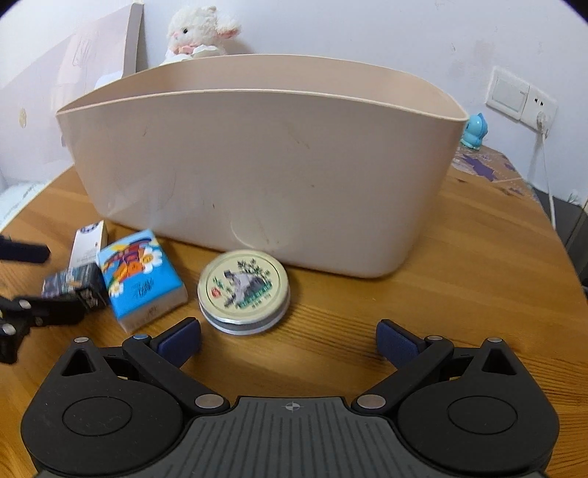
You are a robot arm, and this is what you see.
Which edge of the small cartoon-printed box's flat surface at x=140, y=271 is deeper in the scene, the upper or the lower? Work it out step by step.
Normal (right, down, forward): [0.07, -0.72, -0.69]
Result: upper
